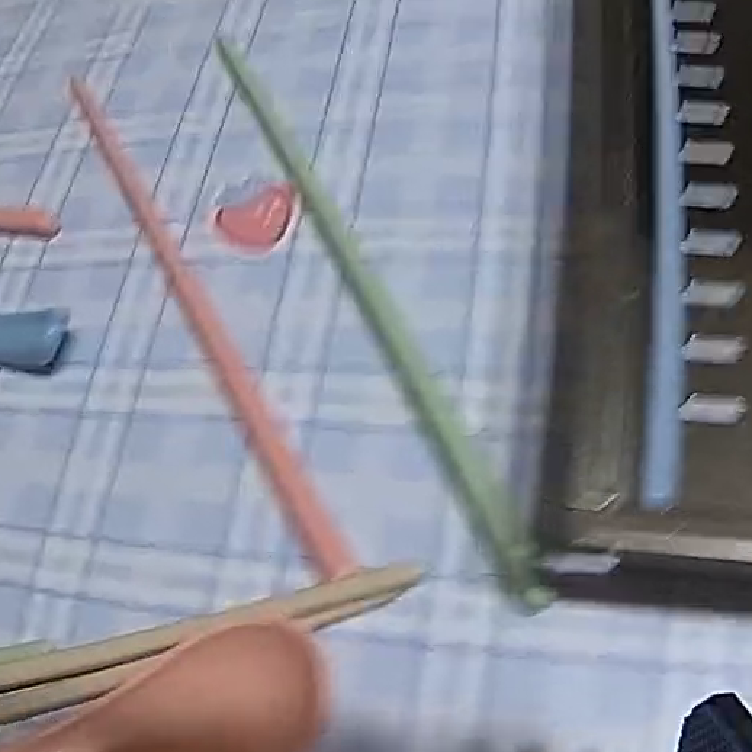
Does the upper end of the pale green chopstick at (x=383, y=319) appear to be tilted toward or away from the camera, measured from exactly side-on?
away
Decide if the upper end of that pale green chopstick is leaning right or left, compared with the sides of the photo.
left
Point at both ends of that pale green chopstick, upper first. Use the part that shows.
(x=218, y=36) and (x=539, y=609)
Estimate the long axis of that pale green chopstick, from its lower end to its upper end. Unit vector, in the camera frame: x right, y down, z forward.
(-0.39, -0.75, 0.53)
